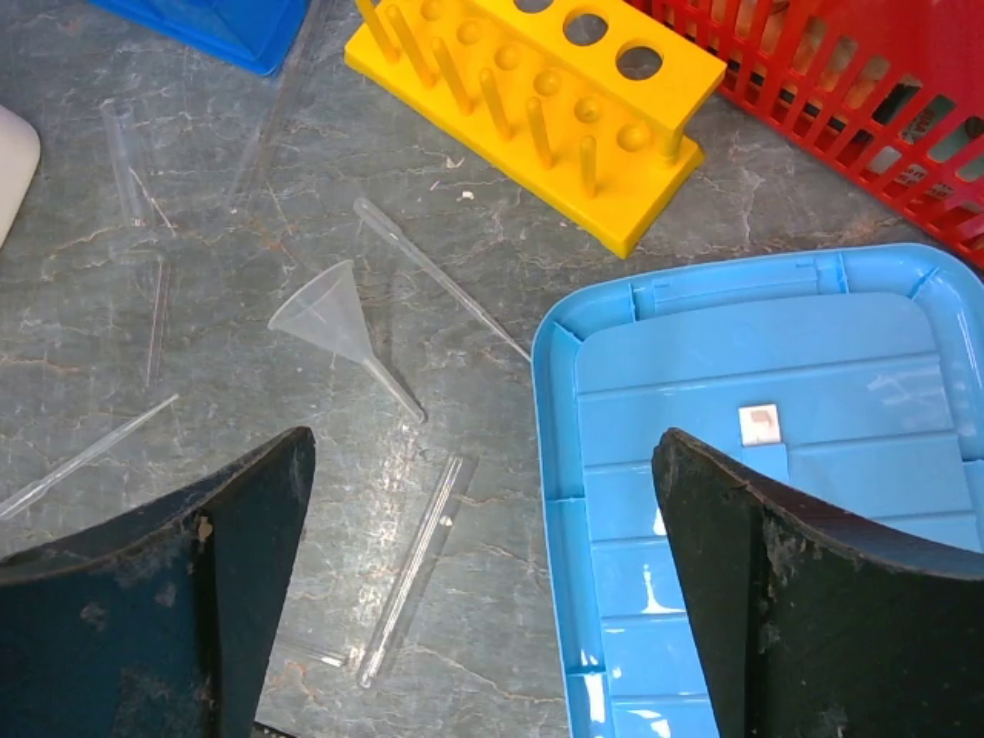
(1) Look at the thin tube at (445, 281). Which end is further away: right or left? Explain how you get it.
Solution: Ends: left (355, 201); right (531, 358)
Axis, right to left (right, down, forward): x=-0.72, y=-0.66, z=0.20
Result: Left
